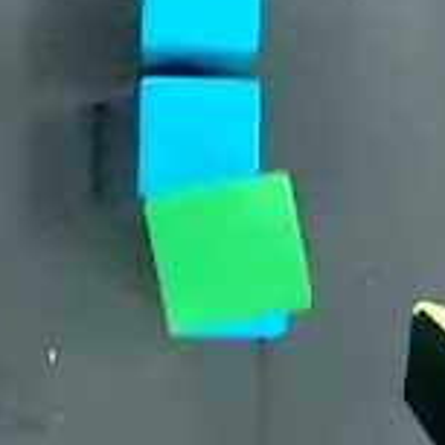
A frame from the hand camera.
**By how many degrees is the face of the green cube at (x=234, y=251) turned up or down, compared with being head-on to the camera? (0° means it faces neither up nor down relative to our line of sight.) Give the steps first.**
Normal (right, down, forward): [0.11, 0.04, -0.99]
Result: 5 deg down

